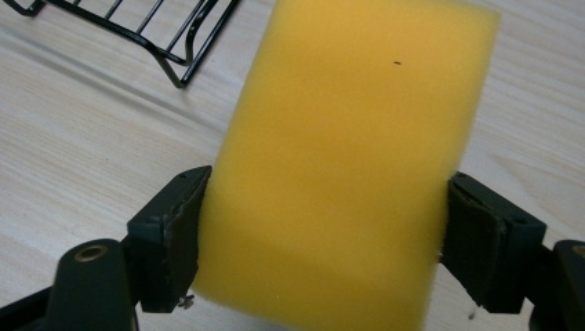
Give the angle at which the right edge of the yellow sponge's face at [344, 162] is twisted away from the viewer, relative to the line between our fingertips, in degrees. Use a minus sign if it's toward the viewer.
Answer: -1
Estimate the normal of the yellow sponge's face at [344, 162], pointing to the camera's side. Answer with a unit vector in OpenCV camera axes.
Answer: (0.00, -0.12, -0.99)
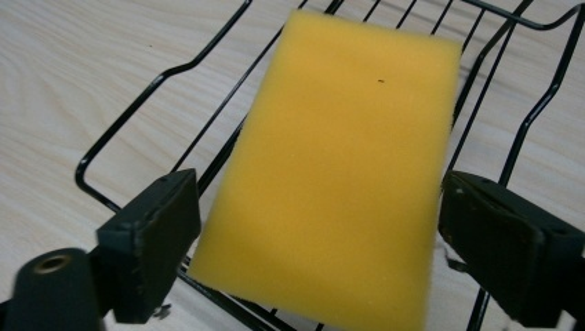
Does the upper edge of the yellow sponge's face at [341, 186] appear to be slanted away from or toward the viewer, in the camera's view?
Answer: Away
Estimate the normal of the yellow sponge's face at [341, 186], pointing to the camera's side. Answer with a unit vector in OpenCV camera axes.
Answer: (-0.07, -0.27, -0.96)
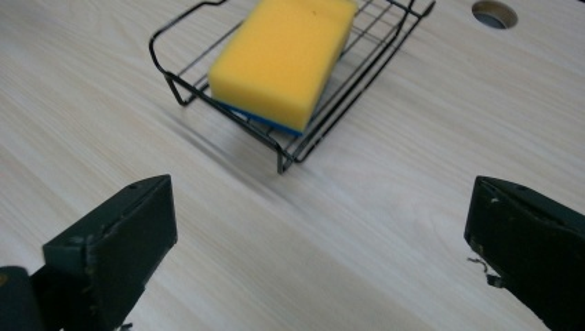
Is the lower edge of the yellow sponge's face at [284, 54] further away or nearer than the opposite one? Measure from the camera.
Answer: Nearer
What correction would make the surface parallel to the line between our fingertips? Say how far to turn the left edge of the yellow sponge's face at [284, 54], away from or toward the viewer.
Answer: Turn it 3° away from the viewer
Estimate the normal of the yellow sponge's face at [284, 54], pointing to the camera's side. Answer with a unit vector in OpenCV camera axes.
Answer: (0.06, -0.43, -0.90)
